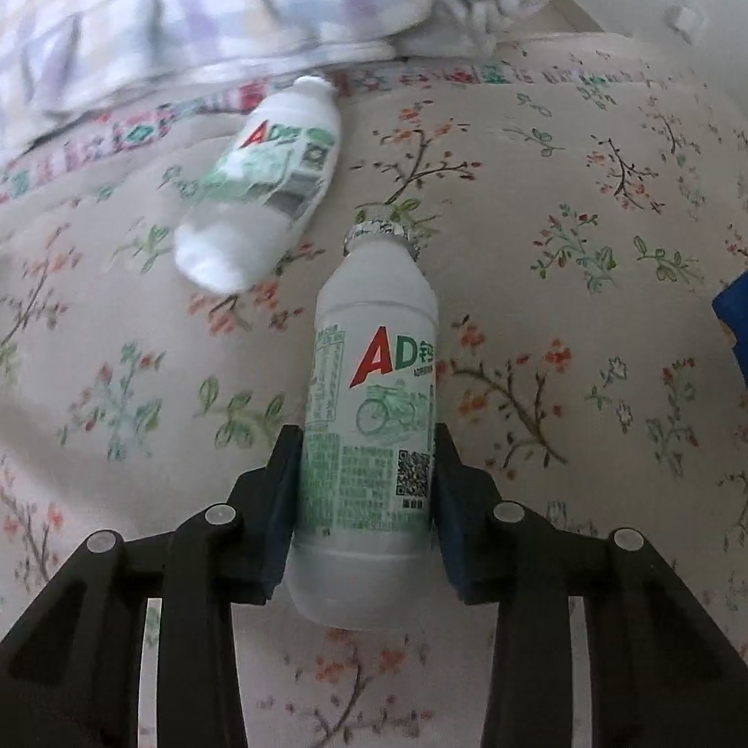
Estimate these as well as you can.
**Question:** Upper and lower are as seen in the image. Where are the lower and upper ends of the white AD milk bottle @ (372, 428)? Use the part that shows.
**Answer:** (356, 628) and (385, 226)

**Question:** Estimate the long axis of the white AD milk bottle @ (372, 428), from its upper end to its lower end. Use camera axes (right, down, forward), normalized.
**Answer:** [-0.07, 0.94, -0.33]

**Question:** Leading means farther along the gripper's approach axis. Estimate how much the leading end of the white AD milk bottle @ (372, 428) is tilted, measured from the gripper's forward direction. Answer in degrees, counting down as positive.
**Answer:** -50

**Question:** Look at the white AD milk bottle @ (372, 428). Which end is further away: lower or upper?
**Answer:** the upper end

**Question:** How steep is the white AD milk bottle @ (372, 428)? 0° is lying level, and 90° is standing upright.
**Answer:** 3 deg

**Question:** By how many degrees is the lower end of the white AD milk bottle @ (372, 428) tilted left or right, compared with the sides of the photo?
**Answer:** 4 deg left

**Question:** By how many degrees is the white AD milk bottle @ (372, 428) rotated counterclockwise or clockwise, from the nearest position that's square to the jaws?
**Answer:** 6 deg clockwise

